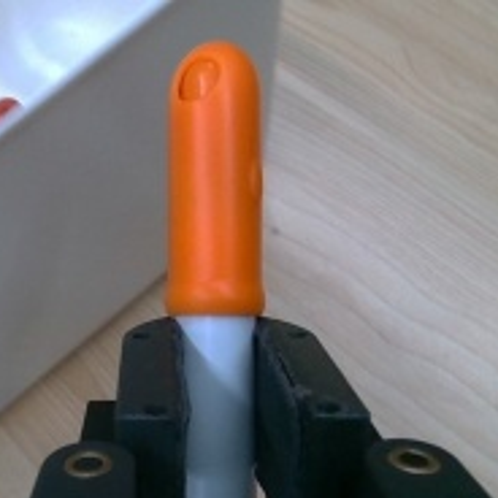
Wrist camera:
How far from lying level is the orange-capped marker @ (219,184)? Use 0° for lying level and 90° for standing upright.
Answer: 20 degrees
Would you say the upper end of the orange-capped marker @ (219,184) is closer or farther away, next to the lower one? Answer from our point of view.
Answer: farther away
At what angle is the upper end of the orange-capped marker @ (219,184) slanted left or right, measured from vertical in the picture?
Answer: 1 degree left
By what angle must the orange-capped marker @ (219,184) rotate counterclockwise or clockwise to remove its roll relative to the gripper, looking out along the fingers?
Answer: turn it 1 degree clockwise
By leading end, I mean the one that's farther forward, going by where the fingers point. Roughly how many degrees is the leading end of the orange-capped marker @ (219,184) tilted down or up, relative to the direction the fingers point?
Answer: 74 degrees up
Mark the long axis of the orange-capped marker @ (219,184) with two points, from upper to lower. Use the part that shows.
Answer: (217,41) and (220,315)
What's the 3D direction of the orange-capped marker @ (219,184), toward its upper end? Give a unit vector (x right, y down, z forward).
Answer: (-0.02, -0.99, 0.10)
